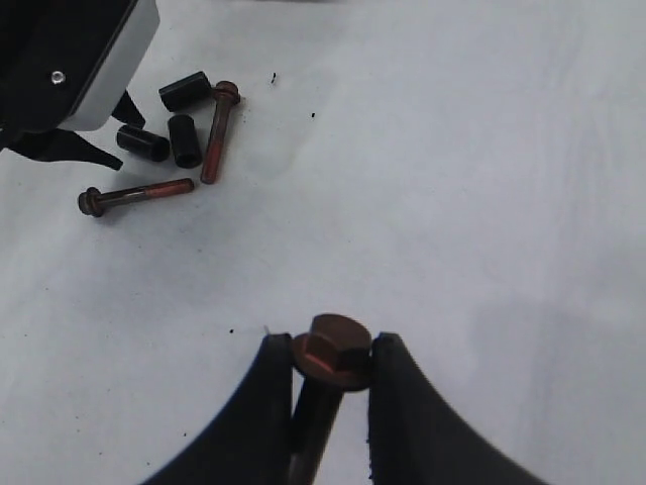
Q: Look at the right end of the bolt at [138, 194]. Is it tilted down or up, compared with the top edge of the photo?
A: Up.
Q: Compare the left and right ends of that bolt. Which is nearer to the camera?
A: Right.
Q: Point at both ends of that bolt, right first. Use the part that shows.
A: [193, 183] and [78, 206]
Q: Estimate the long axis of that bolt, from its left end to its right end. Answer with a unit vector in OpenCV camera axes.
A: x=0.98, y=-0.18, z=-0.09
